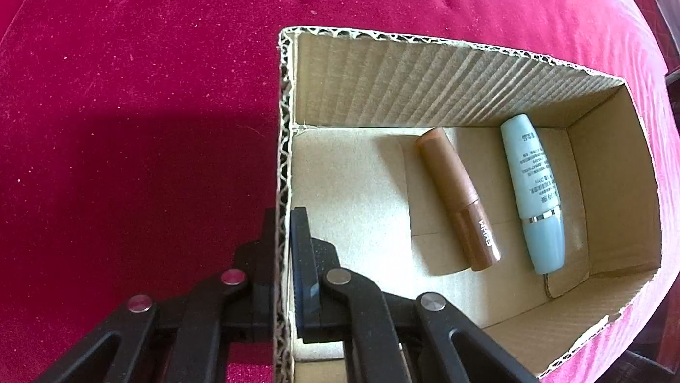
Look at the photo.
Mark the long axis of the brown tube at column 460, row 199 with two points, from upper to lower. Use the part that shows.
column 427, row 132 and column 487, row 267
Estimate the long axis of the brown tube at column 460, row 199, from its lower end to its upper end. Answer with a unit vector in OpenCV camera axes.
(-0.41, -0.91, 0.12)
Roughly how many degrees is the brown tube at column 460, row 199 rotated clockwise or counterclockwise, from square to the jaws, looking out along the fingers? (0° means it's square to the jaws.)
counterclockwise by 26 deg
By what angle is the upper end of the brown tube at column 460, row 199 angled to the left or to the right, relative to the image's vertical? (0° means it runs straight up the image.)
to the left by 24 deg
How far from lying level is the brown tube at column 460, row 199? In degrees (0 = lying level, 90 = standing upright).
0 deg
